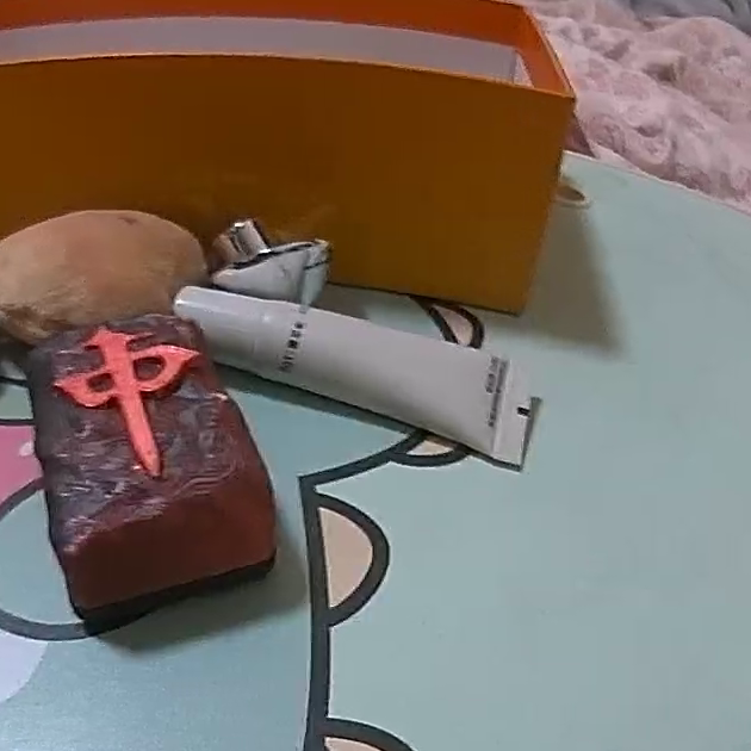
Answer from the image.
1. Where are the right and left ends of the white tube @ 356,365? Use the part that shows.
536,427 and 172,313
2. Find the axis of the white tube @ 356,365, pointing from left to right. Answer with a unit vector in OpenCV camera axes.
[0.95, 0.30, 0.03]
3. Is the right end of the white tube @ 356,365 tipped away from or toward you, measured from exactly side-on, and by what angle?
0 degrees
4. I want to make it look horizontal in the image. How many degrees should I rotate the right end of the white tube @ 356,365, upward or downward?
turn it up by 17 degrees
